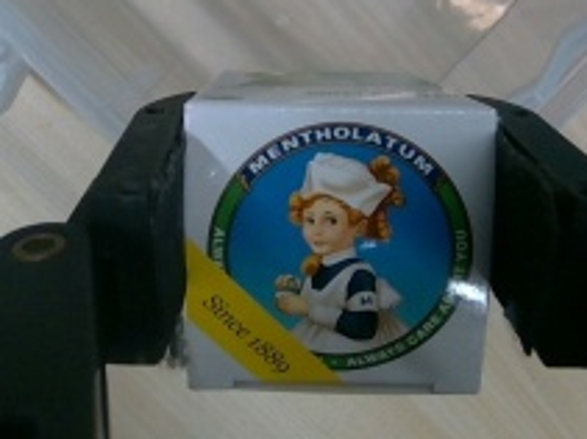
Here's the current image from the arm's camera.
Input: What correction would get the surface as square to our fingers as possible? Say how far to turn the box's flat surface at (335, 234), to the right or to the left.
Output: turn it left by 2°
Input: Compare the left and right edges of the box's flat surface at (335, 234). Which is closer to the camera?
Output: left
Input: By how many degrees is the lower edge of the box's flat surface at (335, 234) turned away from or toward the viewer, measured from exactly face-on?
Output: away by 15°
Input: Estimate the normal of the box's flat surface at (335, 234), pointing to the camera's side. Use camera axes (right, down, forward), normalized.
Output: [0.07, 0.24, -0.97]
